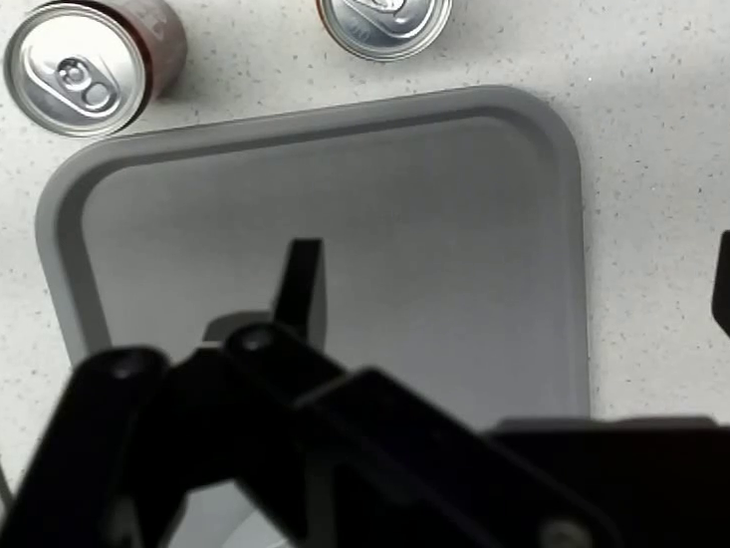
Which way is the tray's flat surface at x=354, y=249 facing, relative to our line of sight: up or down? down
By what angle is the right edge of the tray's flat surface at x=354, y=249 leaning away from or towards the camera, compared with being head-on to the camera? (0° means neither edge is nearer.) 4° away
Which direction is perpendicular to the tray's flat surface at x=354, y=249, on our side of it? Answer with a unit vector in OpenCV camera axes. x=0.08, y=0.41, z=-0.91
